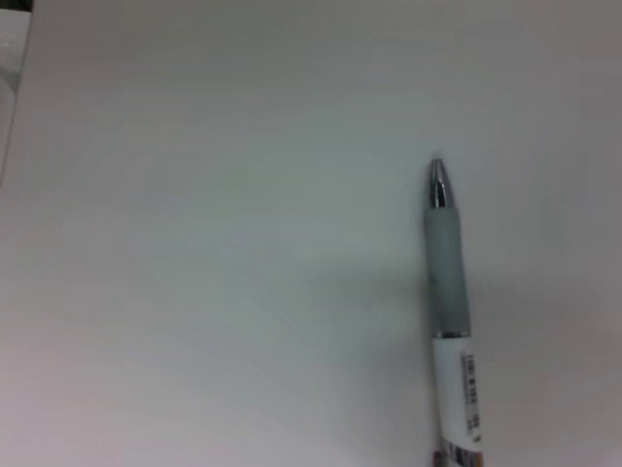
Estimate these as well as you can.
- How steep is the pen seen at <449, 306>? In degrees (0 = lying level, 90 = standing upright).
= 8°
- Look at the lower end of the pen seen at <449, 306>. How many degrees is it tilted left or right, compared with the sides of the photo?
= 5° right
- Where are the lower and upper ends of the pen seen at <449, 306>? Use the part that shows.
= <463, 466> and <438, 158>
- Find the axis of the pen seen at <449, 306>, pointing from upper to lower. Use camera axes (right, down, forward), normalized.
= x=0.02, y=0.97, z=-0.25
